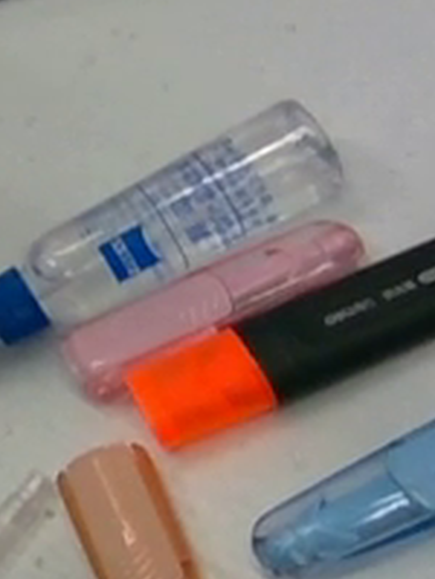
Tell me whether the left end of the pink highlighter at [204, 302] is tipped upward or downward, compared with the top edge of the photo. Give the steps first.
Ends: left [68, 365]; right [356, 231]
Result: down
